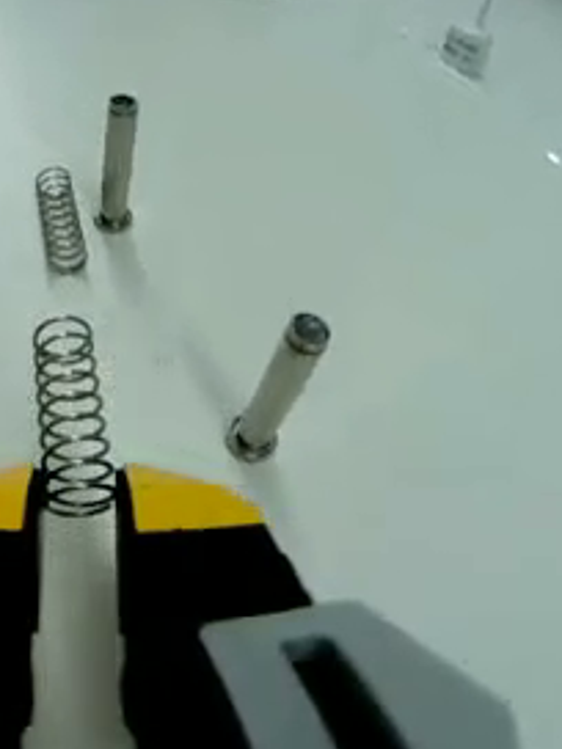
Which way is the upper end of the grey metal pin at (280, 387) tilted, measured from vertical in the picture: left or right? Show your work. Ends: upper (317, 316); lower (239, 457)
Result: right
